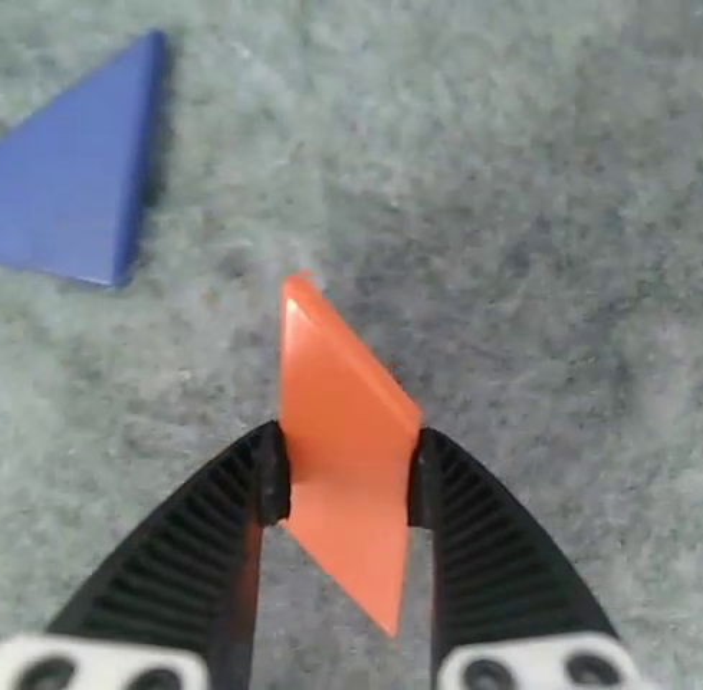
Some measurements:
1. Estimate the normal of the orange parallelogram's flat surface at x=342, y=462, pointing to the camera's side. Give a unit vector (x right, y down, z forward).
x=-0.24, y=0.49, z=-0.84
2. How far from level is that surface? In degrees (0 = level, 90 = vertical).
20 degrees
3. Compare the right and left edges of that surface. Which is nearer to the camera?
right
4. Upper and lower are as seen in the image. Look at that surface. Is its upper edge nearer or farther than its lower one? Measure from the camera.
nearer
